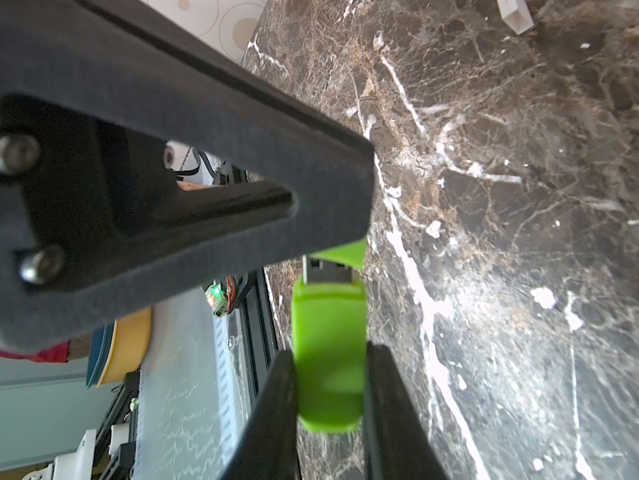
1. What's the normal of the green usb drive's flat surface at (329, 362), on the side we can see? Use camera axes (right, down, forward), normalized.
(0.00, 0.28, -0.96)
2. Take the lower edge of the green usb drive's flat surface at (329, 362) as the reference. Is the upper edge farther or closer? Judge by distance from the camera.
closer
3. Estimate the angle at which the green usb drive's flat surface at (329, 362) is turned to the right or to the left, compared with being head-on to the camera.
to the right by 2°
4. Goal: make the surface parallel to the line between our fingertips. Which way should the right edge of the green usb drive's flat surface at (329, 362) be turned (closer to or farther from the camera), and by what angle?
turn it closer to the camera by 2°
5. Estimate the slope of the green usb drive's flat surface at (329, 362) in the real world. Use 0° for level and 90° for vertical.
59°
